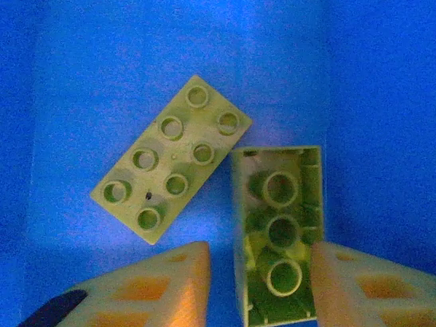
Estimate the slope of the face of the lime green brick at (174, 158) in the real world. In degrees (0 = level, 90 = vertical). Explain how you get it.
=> Normal (right, down, forward): [0.03, -0.01, -1.00]
Up: [0.03, 0.02, -1.00]
Result: 2°
